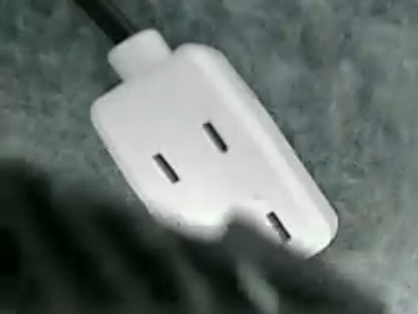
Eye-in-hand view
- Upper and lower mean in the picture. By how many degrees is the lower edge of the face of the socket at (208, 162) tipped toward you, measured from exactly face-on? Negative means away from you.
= -2
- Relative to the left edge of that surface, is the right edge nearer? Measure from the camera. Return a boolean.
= True
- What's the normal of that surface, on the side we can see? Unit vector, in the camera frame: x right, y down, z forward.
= x=-0.25, y=0.02, z=-0.97
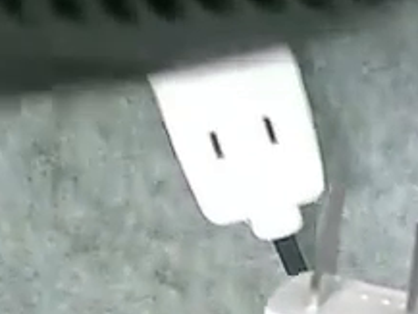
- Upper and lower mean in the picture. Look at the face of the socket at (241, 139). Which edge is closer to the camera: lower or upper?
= Upper
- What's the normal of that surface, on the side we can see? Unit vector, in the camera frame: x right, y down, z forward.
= x=-0.02, y=0.31, z=-0.95
